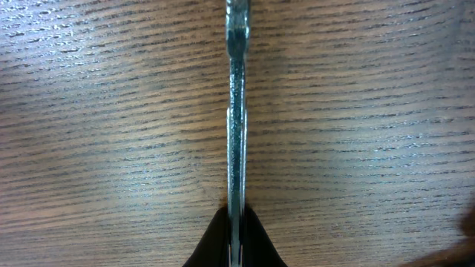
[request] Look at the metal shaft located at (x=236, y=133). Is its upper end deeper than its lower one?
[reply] No.
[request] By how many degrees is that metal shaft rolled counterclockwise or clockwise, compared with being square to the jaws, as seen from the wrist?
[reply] 0 deg.
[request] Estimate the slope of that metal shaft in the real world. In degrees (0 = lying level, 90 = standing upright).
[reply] 2 deg.
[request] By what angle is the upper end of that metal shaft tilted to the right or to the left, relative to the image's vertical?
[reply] 0 deg.
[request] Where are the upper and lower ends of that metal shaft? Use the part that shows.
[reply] (x=237, y=0) and (x=236, y=266)
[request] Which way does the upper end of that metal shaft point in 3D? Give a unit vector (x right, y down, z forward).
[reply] x=0.00, y=-0.90, z=-0.43
